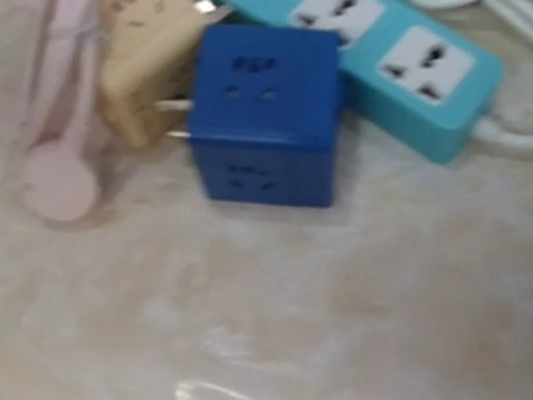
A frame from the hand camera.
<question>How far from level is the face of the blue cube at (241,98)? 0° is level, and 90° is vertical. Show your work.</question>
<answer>Normal (right, down, forward): (-0.07, -0.42, -0.90)
Up: (-0.07, -0.43, -0.90)
Result: 0°</answer>
